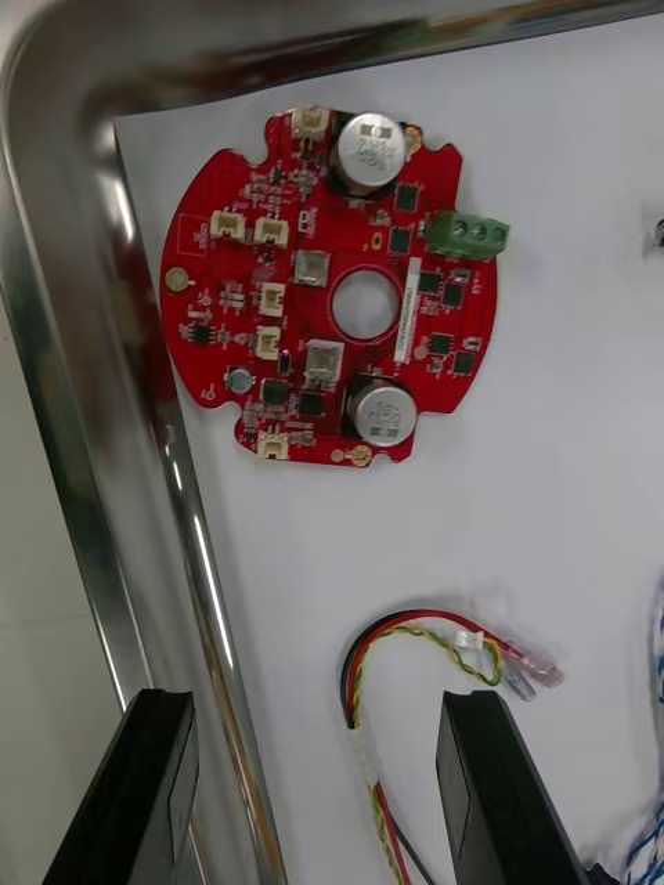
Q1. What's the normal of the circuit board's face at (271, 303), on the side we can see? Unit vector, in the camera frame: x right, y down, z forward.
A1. (0.16, 0.26, -0.95)

